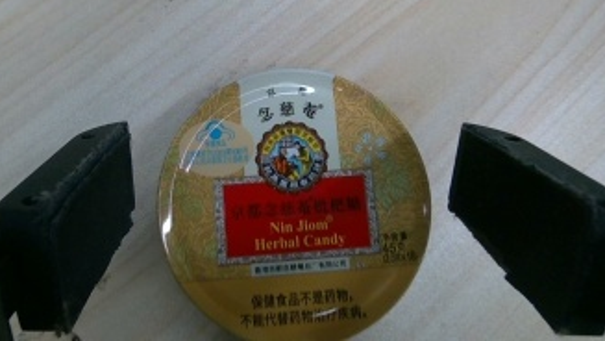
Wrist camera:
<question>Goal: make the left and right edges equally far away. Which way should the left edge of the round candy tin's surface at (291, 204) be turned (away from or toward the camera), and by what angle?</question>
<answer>Turn it away from the camera by 6°.</answer>
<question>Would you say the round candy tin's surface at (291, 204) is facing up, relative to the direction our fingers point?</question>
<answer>Yep.</answer>
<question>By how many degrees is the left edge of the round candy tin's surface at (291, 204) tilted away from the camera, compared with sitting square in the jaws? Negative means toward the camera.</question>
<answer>-1</answer>
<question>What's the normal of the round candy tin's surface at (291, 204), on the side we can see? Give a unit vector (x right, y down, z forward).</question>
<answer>(0.13, -0.02, -0.99)</answer>
